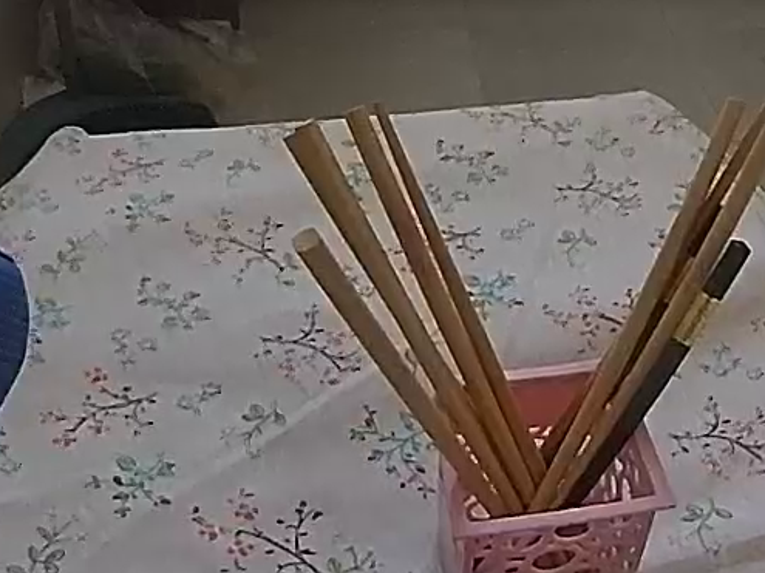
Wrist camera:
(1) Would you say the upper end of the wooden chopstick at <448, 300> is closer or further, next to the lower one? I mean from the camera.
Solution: Closer.
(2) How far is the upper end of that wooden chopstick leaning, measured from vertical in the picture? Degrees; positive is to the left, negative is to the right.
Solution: 24
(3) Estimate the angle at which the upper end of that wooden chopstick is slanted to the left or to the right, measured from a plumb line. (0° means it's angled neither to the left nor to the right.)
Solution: 29° to the left.
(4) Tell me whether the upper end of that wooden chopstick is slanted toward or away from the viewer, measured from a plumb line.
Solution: Away from the viewer.
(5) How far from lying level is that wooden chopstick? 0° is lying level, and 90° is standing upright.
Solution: 52°.
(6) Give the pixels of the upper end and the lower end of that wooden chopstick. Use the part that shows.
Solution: <362, 105> and <537, 491>
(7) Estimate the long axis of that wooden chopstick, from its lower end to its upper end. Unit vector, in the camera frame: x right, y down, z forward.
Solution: [-0.40, -0.89, -0.21]
